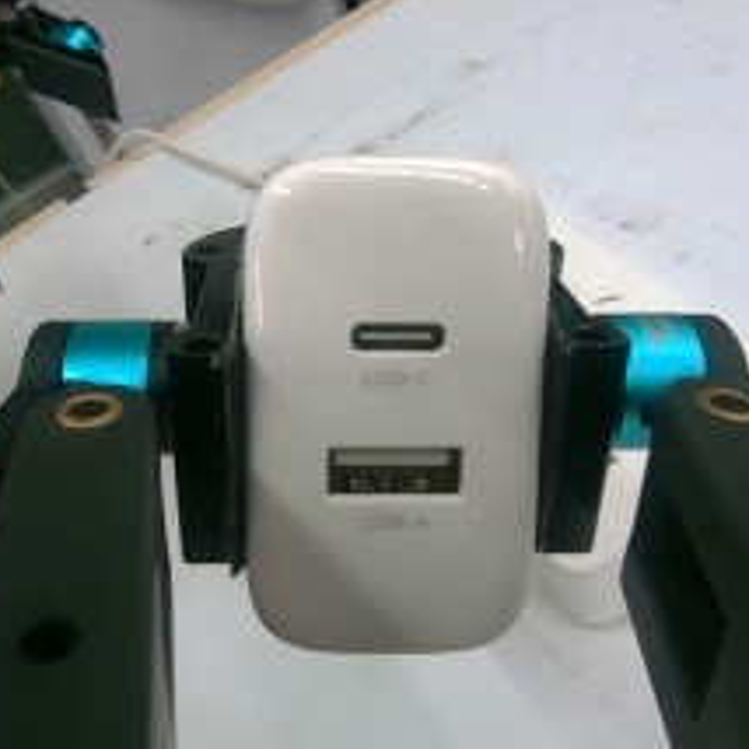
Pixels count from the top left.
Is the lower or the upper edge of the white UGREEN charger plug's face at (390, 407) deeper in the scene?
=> Lower.
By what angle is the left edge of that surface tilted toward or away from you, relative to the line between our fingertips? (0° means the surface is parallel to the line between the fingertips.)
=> 4 degrees away.
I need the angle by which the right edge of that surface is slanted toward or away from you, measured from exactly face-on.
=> 3 degrees away.
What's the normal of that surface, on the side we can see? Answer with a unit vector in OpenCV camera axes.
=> x=0.03, y=0.20, z=-0.98
